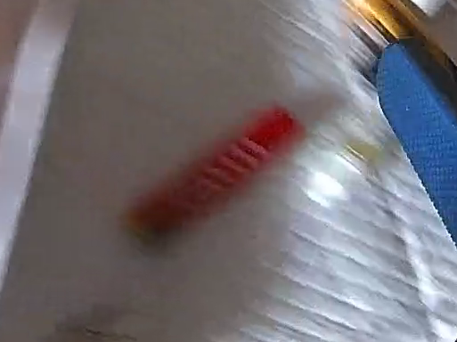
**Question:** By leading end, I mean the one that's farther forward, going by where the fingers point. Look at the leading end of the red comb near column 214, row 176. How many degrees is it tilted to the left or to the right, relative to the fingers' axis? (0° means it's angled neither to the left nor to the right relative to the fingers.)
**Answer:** right by 54 deg

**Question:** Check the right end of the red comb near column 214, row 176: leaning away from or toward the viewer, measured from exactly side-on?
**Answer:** away

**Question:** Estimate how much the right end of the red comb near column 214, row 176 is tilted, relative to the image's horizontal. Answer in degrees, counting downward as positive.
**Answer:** -37

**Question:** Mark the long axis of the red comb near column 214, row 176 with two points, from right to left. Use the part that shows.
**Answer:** column 294, row 113 and column 132, row 233

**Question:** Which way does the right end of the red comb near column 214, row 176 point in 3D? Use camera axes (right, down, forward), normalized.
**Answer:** x=0.72, y=-0.57, z=0.40

